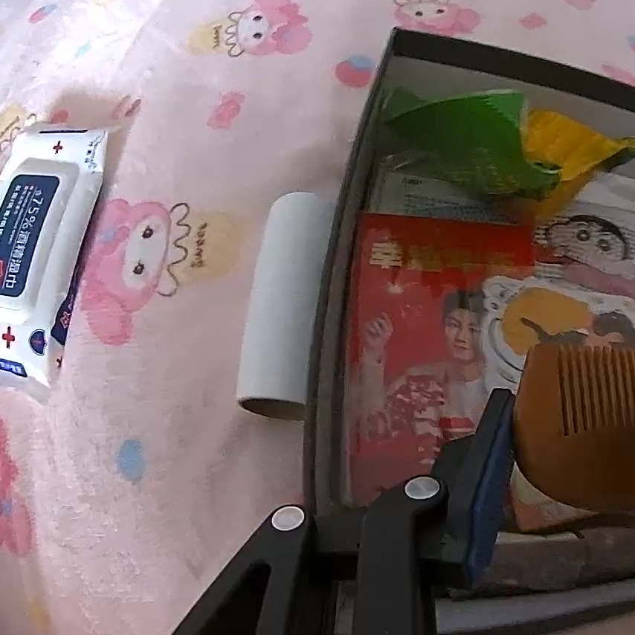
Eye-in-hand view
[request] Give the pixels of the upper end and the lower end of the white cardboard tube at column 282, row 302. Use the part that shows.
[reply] column 309, row 189 and column 268, row 417
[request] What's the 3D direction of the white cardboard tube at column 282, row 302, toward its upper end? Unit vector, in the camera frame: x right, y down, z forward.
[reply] [0.14, -0.90, 0.40]
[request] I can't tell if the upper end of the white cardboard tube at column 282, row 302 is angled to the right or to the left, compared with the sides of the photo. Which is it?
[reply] right
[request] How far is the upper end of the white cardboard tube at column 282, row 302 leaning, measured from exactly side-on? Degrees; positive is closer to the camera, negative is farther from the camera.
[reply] -26
